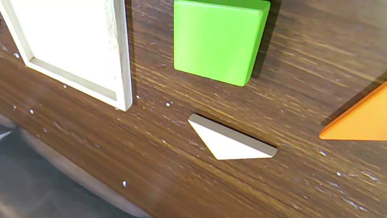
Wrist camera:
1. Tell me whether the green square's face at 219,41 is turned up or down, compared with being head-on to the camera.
Down.
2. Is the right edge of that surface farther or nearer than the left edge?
Nearer.
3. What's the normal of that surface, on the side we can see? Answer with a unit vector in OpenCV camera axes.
(-0.49, 0.63, -0.60)
